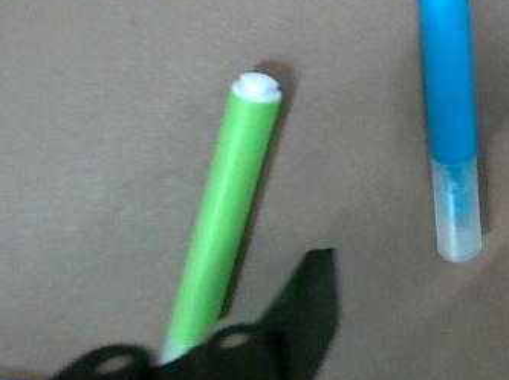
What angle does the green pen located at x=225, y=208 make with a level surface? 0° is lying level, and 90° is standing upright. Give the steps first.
Ends: upper x=262, y=73; lower x=183, y=362
Axis, lower to upper (right, down, forward): [0.20, -0.84, -0.50]
Up: [-0.30, 0.40, -0.86]
Result: 2°.
